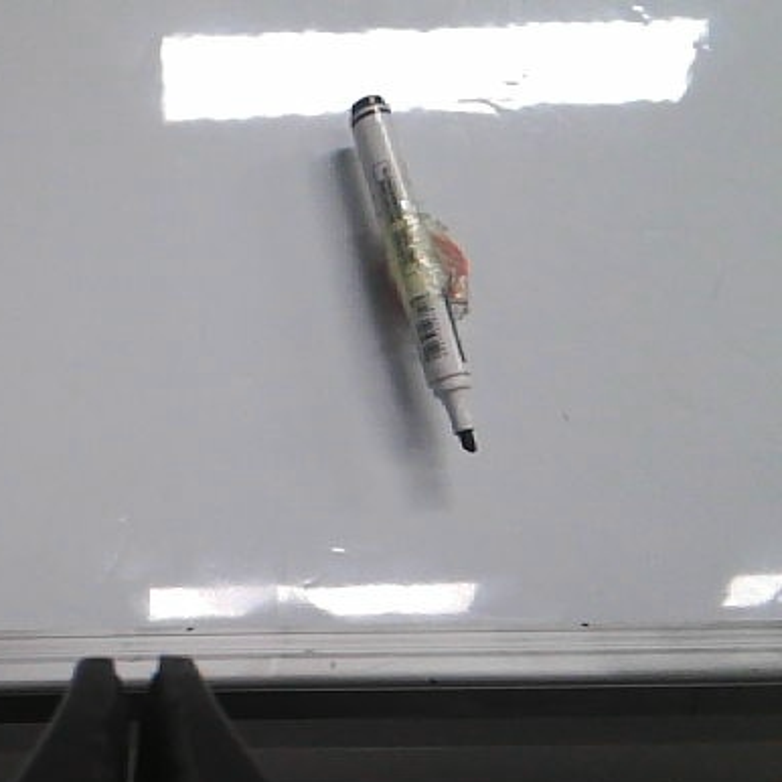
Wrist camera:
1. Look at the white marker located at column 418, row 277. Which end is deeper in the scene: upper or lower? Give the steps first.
Ends: upper column 361, row 99; lower column 474, row 451
Axis, lower to upper (right, down, forward): (-0.28, -0.93, 0.22)
Result: Upper.
